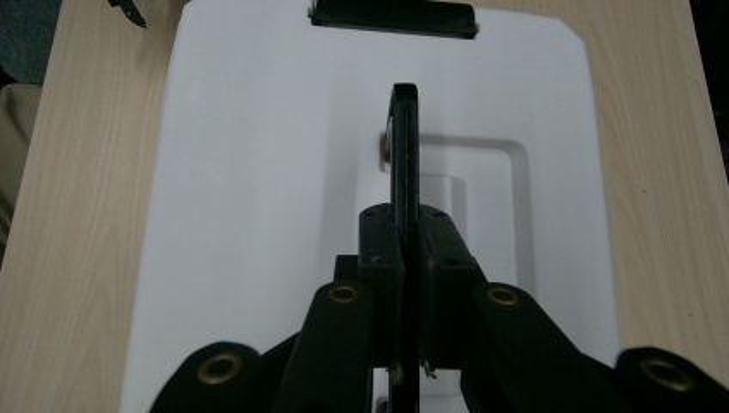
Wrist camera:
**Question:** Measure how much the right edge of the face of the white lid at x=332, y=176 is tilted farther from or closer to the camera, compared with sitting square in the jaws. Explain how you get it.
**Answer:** Normal (right, down, forward): [0.07, -0.14, -0.99]
Line between the fingertips: [1.00, 0.01, 0.01]
Result: 4° farther from the camera.

